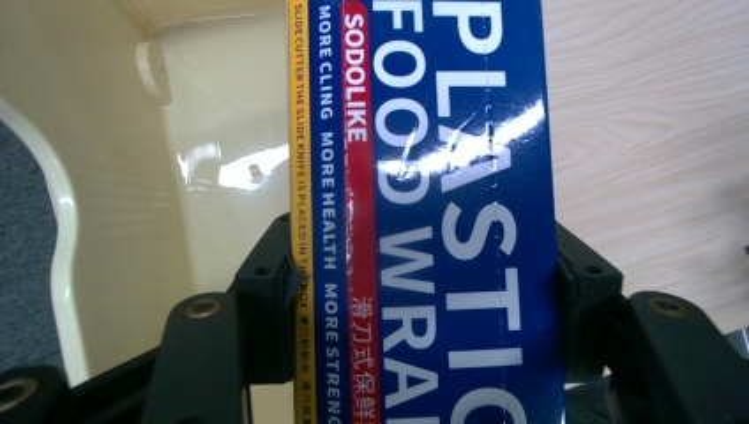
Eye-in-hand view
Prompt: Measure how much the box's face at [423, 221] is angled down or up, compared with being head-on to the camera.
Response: up by 3 deg

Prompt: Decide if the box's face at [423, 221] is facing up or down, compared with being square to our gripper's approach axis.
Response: up

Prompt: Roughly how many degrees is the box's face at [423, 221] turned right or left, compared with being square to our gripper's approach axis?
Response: right by 2 deg

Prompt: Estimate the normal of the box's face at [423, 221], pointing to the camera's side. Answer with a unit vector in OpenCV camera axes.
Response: x=0.04, y=-0.08, z=-1.00

